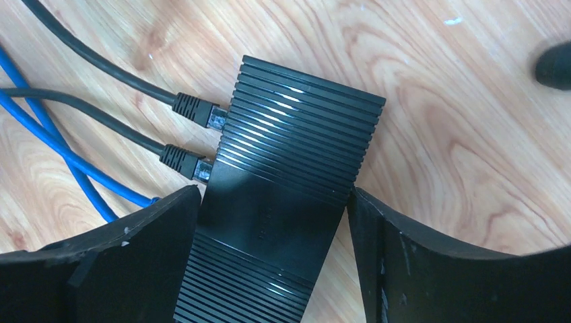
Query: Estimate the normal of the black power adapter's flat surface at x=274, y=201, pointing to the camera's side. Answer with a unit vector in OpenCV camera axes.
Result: (-0.17, 0.10, -0.98)
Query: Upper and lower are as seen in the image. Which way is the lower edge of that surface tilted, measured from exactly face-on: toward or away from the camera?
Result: Away
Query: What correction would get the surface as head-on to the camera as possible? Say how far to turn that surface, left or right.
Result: Turn it 12 deg right
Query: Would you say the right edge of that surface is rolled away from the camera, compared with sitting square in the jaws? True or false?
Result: False
